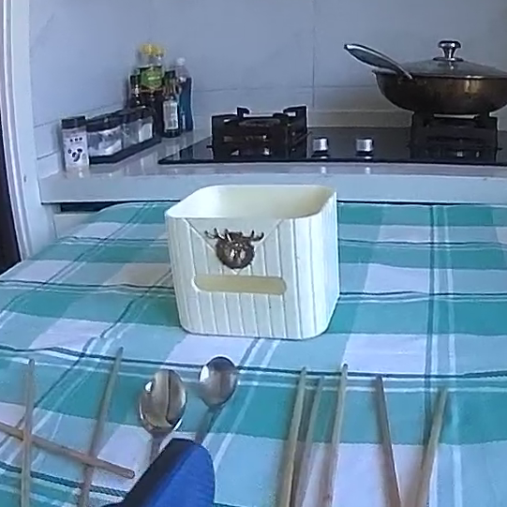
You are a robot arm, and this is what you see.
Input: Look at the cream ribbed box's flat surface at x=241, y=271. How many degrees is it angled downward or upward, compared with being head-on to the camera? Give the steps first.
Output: Normal (right, down, forward): x=-0.30, y=0.37, z=-0.88
Result: 24 degrees downward
